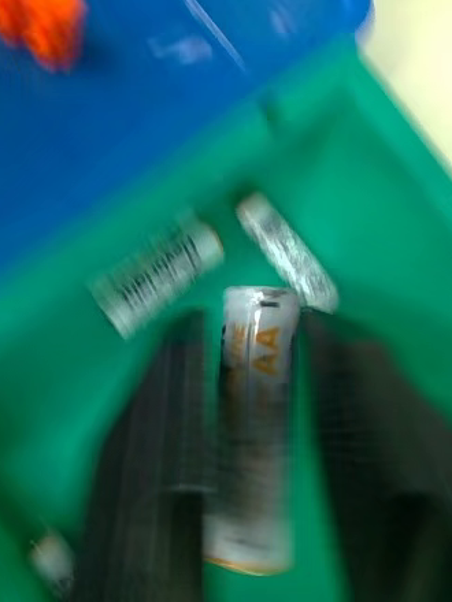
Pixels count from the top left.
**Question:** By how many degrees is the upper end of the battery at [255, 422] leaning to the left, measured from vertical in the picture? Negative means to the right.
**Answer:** -1

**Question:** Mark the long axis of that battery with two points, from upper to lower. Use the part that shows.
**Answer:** [257, 286] and [252, 574]

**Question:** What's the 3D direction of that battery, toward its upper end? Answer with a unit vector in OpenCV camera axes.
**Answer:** x=0.03, y=-0.98, z=0.19

